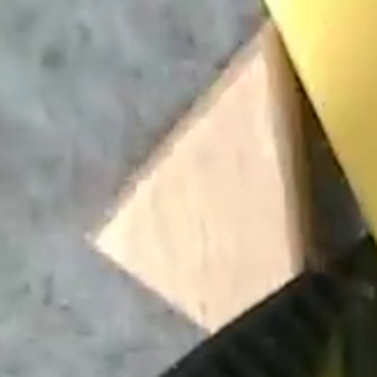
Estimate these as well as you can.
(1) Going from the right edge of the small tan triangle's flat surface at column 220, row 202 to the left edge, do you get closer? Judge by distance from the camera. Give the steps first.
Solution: Normal (right, down, forward): [-0.31, 0.45, -0.84]
Result: No
